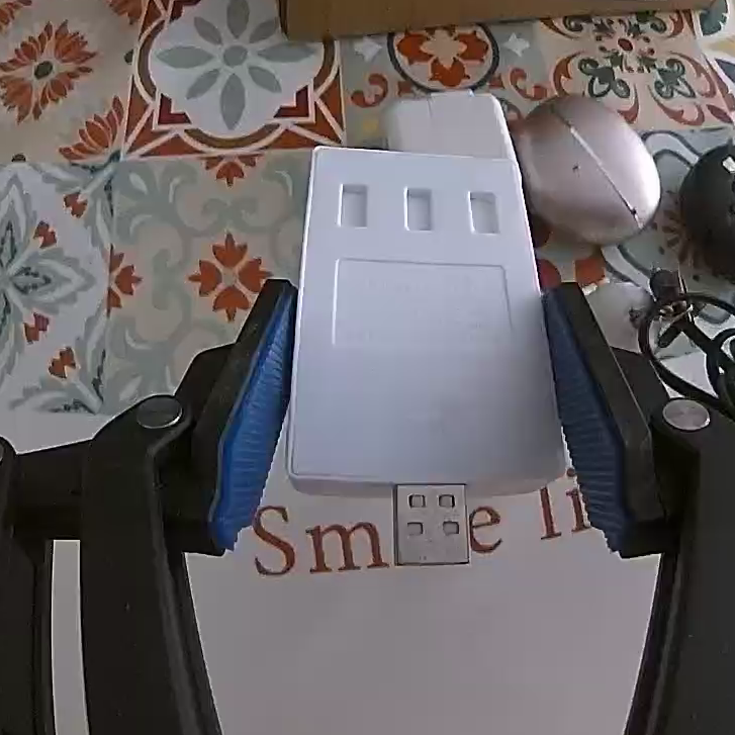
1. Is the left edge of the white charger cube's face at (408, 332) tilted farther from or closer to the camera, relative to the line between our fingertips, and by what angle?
4° closer
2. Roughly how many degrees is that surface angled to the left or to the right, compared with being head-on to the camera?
5° right
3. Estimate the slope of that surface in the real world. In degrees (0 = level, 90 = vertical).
8°
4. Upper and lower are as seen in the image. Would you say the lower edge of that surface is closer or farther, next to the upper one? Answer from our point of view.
closer
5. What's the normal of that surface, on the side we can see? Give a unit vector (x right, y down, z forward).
x=0.01, y=-0.32, z=-0.95
